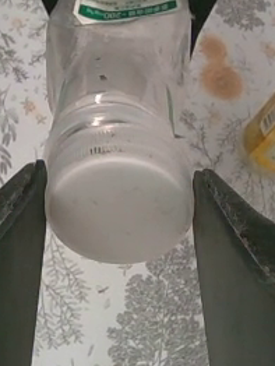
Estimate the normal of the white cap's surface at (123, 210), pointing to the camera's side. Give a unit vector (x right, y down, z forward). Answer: (0.03, 0.61, -0.79)
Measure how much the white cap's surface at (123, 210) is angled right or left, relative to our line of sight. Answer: 1 degree right.
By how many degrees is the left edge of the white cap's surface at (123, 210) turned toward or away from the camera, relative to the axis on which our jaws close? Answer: 1 degree toward.
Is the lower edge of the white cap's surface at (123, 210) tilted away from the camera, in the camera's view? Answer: Yes.
